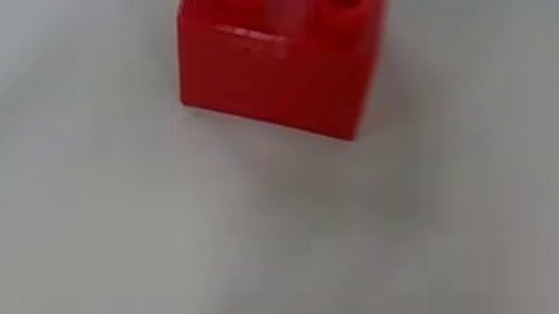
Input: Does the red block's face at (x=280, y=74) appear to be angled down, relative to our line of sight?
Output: yes
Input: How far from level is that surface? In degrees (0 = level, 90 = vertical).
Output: 88°
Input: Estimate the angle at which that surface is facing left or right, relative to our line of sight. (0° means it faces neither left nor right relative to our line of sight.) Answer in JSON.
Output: {"direction": "left", "degrees": 11}
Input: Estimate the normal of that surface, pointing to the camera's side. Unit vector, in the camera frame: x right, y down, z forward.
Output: [-0.14, 0.76, -0.64]
